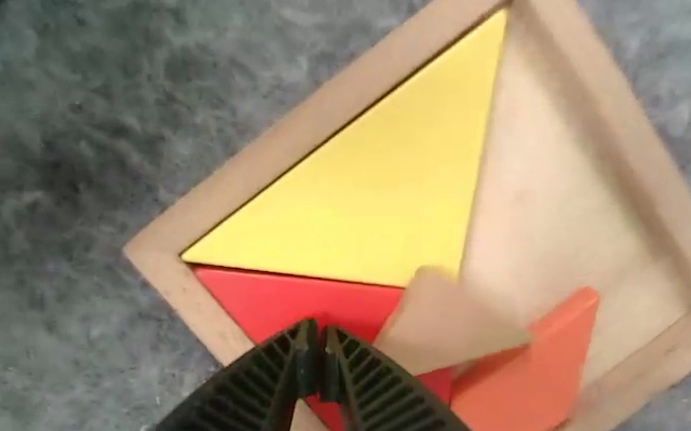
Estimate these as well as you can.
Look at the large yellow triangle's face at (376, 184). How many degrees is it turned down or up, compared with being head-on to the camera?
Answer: Down by 1 degree.
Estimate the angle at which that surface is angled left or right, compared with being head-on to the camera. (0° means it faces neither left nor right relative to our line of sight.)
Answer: Right by 8 degrees.
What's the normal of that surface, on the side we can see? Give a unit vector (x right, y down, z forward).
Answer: (0.09, 0.09, -0.99)
